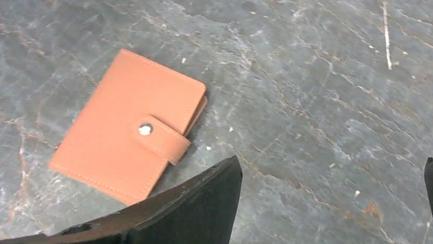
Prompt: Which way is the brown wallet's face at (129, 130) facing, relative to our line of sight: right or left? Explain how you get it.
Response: Normal (right, down, forward): [-0.18, -0.25, -0.95]
Result: left

